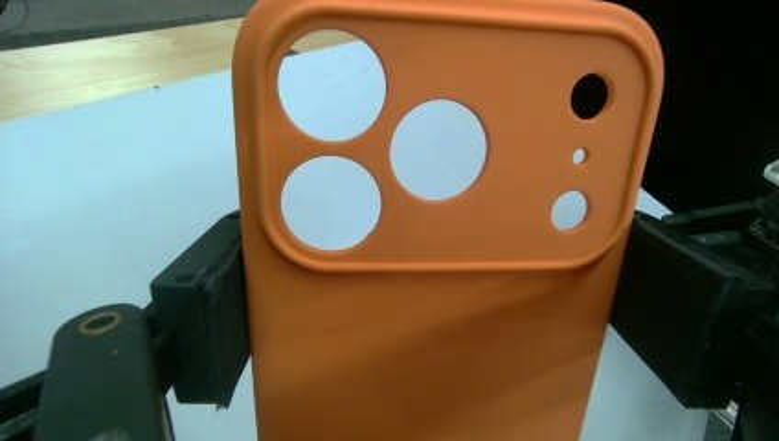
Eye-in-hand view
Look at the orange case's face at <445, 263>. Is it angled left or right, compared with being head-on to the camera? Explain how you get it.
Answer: Normal (right, down, forward): [0.11, 0.31, -0.94]
Result: right
